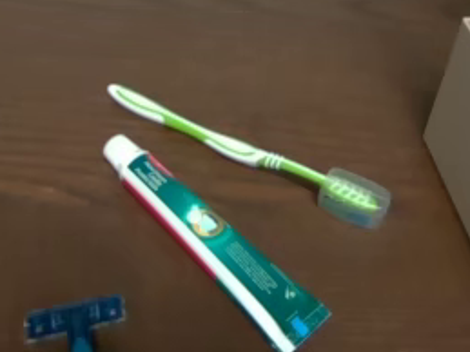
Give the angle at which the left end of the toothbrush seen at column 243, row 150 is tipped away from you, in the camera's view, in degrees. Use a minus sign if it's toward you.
21
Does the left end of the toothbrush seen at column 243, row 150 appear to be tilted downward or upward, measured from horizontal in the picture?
Up
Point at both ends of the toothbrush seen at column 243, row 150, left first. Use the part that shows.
column 105, row 93 and column 386, row 210
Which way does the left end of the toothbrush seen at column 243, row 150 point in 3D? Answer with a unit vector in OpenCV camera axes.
[-0.87, -0.37, 0.33]
